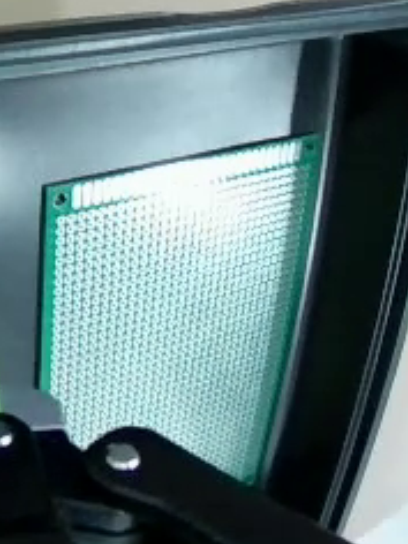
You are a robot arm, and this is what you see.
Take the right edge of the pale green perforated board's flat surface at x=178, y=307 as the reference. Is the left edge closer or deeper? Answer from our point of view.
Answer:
Closer.
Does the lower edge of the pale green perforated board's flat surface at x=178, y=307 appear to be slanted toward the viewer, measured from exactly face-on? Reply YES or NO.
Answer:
NO
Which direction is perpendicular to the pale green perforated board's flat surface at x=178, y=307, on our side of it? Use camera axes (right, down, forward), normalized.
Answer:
x=0.54, y=0.47, z=-0.70
